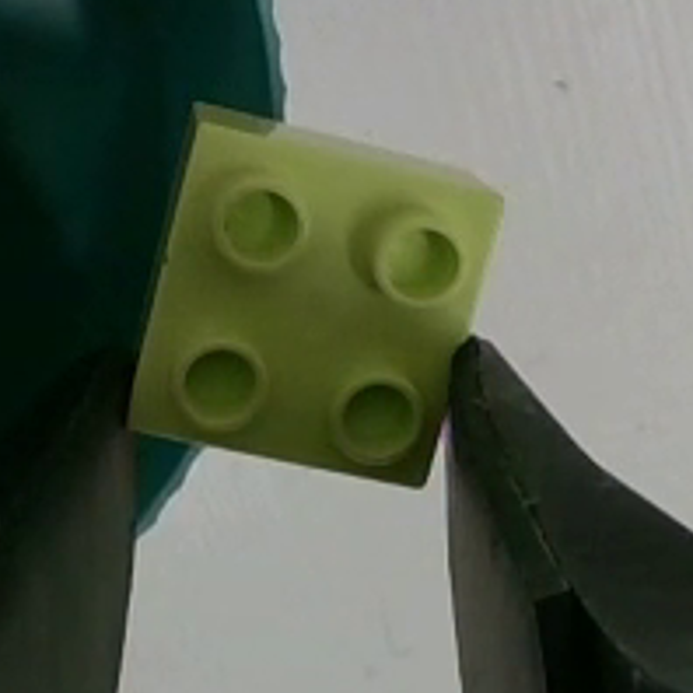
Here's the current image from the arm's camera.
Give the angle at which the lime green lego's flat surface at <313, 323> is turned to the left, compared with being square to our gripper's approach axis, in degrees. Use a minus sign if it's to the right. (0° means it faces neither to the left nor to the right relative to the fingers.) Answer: -11
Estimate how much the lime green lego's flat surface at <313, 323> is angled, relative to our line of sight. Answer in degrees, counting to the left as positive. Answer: -6
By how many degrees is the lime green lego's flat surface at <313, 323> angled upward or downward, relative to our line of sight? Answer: 10 degrees down
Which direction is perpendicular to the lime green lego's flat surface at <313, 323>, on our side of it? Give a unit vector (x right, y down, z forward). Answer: (0.13, 0.19, -0.97)
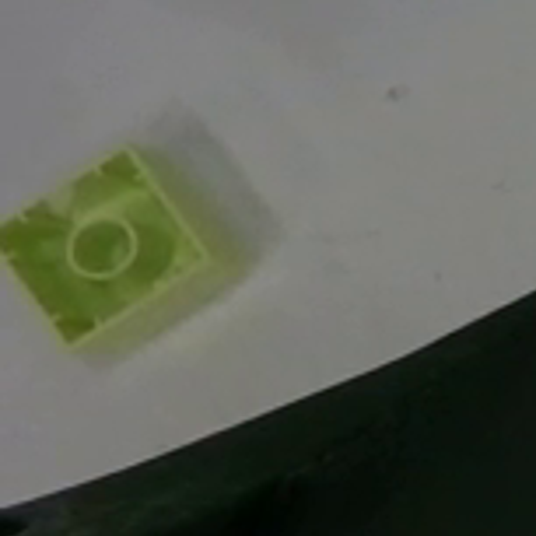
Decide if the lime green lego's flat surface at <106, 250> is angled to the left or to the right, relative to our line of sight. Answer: left
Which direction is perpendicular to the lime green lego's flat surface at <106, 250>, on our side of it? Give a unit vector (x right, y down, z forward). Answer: (-0.36, -0.13, -0.92)
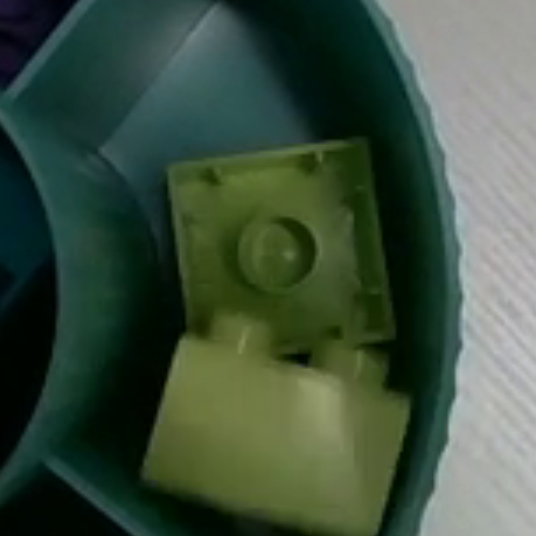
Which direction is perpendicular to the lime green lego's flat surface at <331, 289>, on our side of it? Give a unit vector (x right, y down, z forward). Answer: (-0.09, -0.04, -0.99)
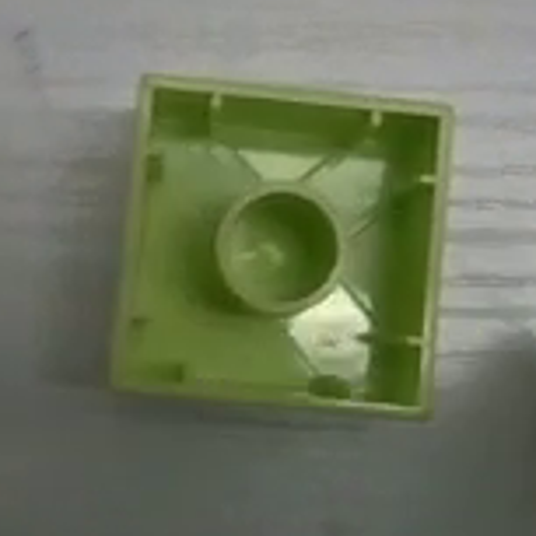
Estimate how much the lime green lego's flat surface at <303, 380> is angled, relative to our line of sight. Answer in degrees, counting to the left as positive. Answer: -6
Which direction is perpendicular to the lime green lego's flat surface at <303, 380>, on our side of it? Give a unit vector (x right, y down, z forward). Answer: (0.07, -0.03, -1.00)
